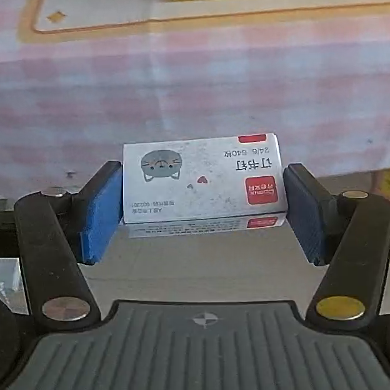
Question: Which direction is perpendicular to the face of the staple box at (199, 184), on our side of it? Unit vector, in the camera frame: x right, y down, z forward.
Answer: (-0.01, -0.47, -0.88)

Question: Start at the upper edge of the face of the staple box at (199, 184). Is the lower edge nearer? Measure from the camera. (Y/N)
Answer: Y

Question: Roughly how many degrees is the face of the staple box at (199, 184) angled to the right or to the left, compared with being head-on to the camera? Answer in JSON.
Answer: {"direction": "left", "degrees": 1}

